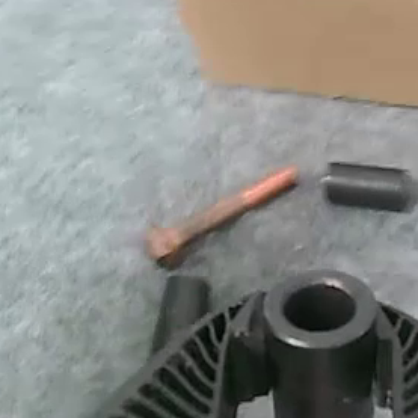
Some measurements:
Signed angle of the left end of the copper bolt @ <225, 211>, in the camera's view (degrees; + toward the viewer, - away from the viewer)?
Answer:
15
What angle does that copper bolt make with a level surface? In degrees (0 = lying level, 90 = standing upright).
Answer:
6°
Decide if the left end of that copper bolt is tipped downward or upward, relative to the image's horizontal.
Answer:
downward
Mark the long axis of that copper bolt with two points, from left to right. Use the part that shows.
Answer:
<148, 253> and <299, 171>
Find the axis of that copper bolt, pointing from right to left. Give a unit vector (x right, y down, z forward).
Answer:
[-0.86, 0.46, -0.23]
